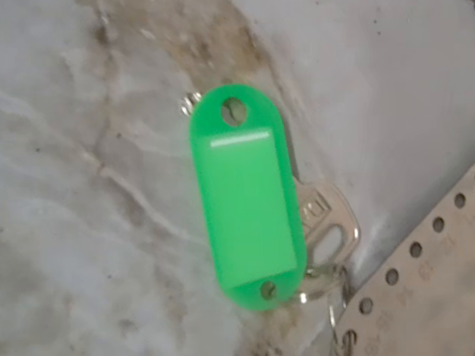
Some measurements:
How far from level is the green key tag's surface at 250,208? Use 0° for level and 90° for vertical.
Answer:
10°
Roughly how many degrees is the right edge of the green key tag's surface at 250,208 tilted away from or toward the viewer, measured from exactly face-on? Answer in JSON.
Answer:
{"direction": "away", "degrees": 7}
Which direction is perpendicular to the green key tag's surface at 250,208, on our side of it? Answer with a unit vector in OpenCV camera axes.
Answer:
(0.10, -0.01, -0.99)
